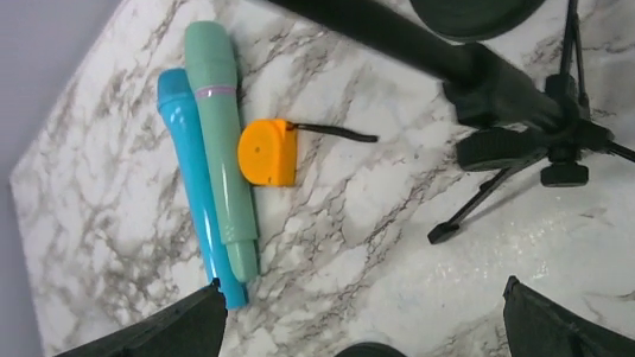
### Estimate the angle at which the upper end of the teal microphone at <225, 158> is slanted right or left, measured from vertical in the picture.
9° left

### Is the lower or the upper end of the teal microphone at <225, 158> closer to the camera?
lower

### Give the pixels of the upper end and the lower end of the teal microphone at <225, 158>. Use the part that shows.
<203, 21> and <245, 281>

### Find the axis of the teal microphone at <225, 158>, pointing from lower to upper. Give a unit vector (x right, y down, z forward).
[-0.16, -0.98, 0.14]

